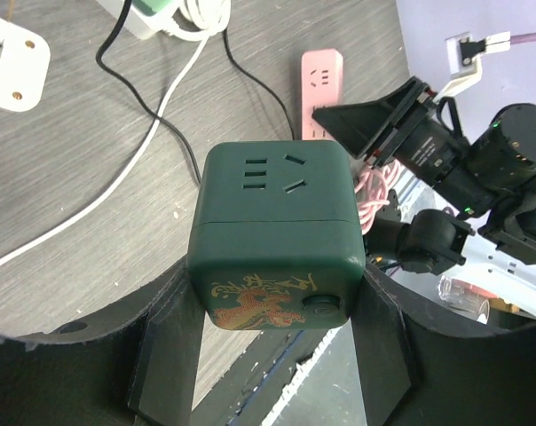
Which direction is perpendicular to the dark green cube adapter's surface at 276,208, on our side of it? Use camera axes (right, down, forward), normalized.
x=-0.05, y=-0.63, z=-0.78
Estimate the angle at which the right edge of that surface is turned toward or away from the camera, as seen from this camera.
2° toward
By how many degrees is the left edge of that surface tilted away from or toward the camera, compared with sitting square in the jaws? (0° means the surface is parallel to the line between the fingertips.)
1° away
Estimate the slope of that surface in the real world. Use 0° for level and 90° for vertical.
62°
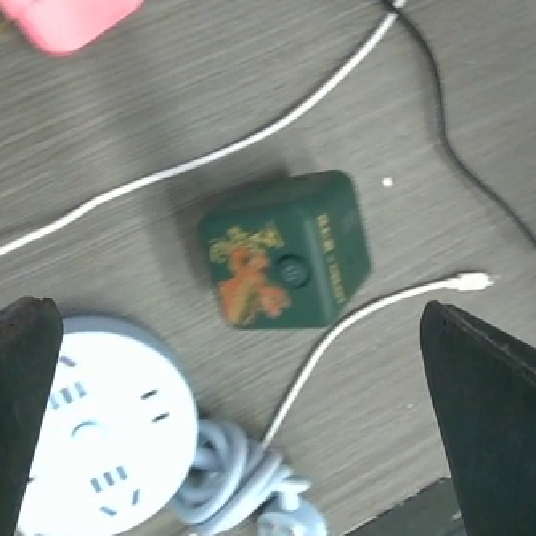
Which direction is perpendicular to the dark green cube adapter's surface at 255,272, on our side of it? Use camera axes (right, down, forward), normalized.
x=-0.43, y=0.36, z=-0.83
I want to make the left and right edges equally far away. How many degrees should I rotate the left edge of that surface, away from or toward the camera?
Turn it 28° toward the camera
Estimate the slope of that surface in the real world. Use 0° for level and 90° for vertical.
45°
